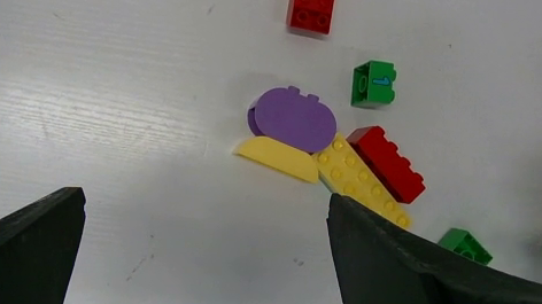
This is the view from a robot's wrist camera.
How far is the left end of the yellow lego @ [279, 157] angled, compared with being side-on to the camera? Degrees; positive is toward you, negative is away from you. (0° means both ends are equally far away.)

13

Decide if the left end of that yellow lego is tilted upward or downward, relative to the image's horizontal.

Up.

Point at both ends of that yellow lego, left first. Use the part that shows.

[239, 140] and [320, 173]

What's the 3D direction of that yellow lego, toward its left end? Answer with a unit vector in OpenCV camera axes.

[-0.91, -0.37, -0.21]

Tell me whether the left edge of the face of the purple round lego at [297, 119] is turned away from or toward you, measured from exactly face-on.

Toward.

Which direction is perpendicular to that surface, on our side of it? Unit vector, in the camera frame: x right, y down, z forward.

[0.23, -0.03, -0.97]

